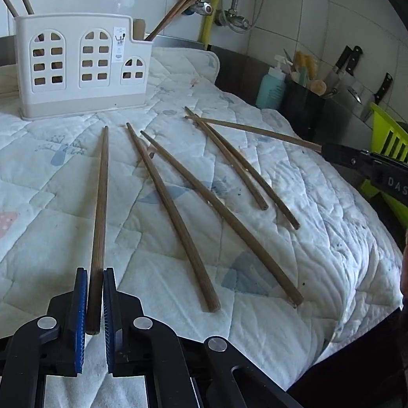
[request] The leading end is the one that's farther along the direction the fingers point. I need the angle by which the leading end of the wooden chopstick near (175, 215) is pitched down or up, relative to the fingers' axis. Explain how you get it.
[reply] Ends: upper (126, 123); lower (215, 311)
Axis, lower to upper (right, down, forward): [-0.43, -0.69, 0.58]
Fingers: [-0.43, -0.23, 0.88]
Result: Up by 31 deg
